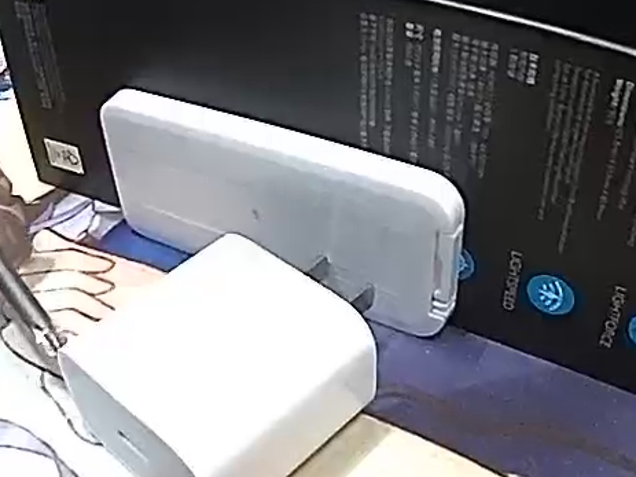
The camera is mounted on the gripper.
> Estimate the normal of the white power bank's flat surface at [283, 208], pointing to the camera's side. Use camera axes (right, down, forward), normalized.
(-0.49, 0.56, -0.67)
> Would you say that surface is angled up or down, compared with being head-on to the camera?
down
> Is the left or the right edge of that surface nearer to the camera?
right
